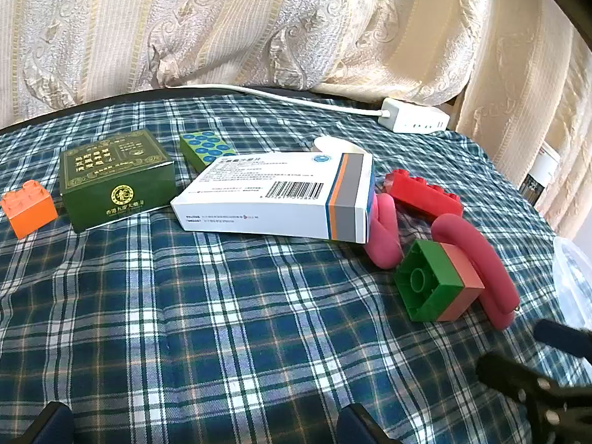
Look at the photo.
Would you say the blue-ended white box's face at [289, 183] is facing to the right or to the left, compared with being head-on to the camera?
left
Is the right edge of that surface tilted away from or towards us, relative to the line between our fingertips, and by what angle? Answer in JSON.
{"direction": "towards", "degrees": 18}
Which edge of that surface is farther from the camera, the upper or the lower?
the upper edge
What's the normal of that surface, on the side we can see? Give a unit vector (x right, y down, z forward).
(-0.09, -0.81, -0.58)
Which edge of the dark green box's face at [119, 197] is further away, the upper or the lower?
the lower edge
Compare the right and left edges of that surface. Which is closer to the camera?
the left edge
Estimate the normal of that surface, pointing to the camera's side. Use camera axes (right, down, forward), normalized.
(0.57, 0.55, -0.62)
